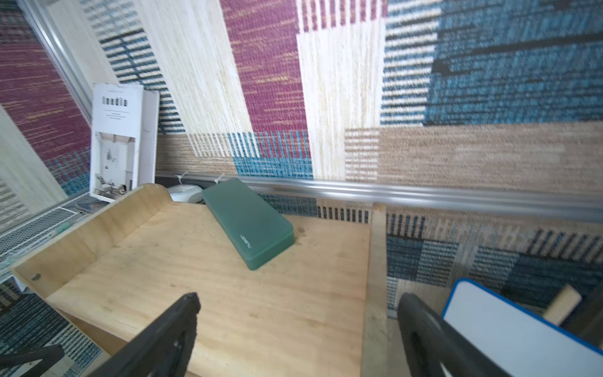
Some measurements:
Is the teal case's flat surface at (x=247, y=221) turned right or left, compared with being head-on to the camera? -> Left
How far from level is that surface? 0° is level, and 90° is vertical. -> 1°
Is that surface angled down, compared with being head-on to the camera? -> No
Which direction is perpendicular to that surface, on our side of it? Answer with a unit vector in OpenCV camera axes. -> x=-0.10, y=-0.84, z=-0.53
